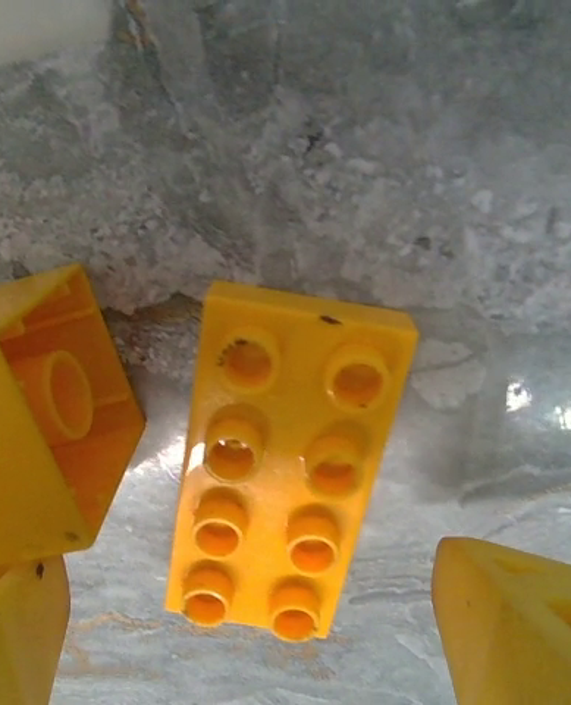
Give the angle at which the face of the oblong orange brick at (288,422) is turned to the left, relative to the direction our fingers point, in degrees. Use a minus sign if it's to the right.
6
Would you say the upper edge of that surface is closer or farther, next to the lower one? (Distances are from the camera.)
closer
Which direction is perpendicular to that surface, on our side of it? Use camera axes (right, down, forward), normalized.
(-0.03, 0.38, -0.93)
